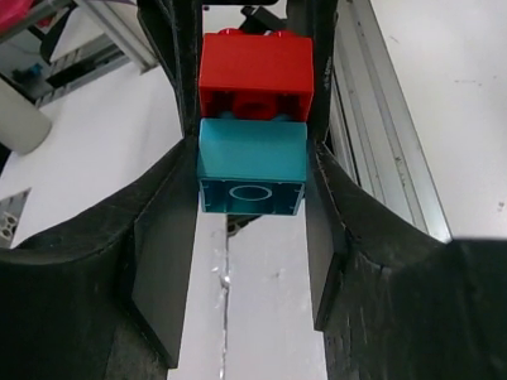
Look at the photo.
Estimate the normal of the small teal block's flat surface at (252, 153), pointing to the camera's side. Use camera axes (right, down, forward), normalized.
x=0.00, y=-0.28, z=-0.96

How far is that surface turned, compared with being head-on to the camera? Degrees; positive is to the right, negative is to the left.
0

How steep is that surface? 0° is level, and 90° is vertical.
35 degrees.

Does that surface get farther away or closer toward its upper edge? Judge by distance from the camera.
Farther away.

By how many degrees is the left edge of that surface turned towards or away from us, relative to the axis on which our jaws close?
Towards by 2 degrees.

